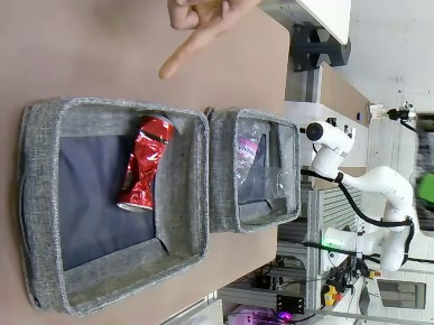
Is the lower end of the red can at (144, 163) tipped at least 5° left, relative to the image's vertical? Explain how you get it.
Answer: Ends: lower (130, 210); upper (161, 116)
Result: Yep.
